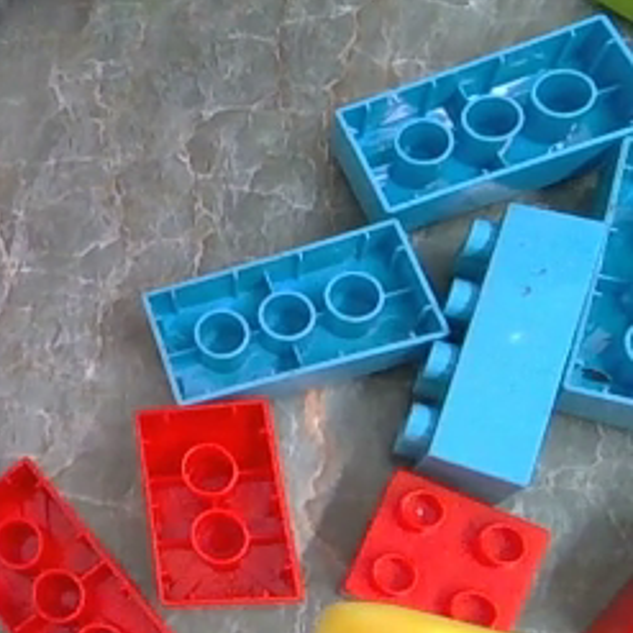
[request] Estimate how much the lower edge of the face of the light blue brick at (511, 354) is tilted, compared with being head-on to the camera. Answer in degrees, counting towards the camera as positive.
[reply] 15
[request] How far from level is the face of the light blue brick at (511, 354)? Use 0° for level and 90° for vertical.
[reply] 1°
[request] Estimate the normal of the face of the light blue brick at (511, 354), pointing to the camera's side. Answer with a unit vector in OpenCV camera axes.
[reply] (0.05, -0.28, -0.96)
